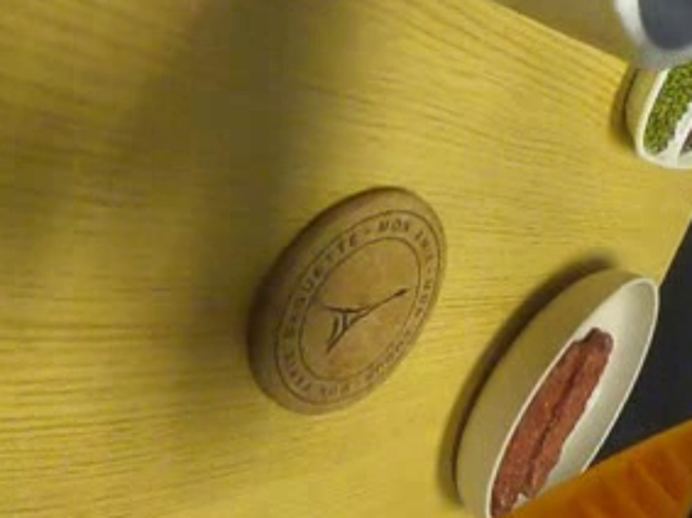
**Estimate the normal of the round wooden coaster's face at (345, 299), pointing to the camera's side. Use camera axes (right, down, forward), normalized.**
(0.67, 0.45, -0.59)

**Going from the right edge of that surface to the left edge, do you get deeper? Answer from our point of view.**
no

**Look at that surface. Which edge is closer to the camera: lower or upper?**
the upper edge

